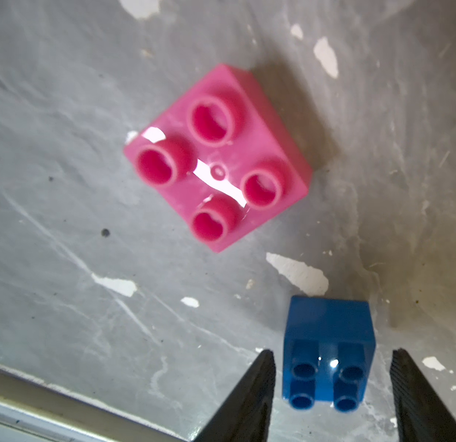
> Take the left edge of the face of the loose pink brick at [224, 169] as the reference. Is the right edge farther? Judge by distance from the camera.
no
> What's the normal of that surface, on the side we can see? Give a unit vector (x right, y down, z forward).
x=-0.32, y=0.43, z=-0.85
